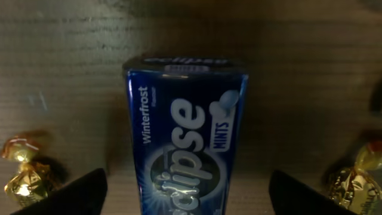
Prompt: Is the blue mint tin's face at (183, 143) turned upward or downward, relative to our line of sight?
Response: down

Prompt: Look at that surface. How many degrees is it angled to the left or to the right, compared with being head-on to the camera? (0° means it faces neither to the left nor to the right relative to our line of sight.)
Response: left by 3°

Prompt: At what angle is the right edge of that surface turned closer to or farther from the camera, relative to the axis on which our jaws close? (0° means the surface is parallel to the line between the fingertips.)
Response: 0°

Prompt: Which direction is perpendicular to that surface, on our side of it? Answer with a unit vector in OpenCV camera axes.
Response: [-0.01, 0.42, -0.91]

